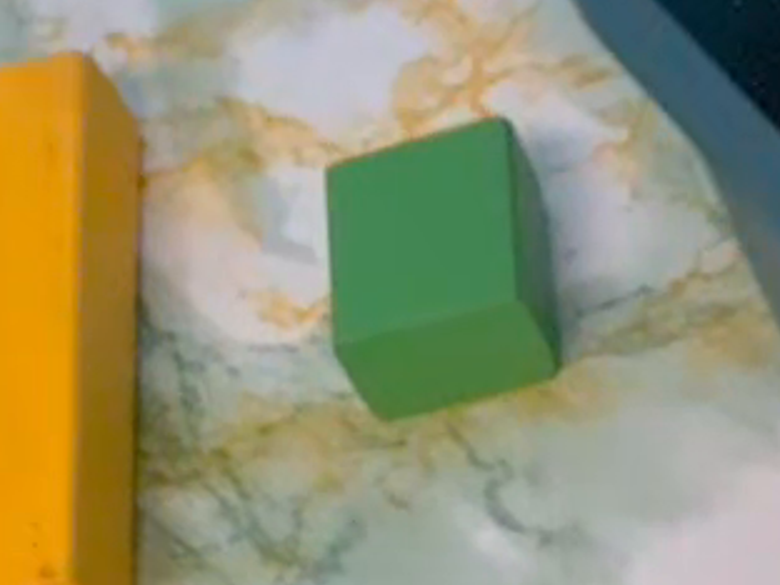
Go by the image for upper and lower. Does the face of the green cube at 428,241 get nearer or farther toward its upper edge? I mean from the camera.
farther
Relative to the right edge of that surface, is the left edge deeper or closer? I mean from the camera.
deeper
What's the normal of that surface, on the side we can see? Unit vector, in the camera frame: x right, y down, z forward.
(-0.38, -0.62, -0.68)
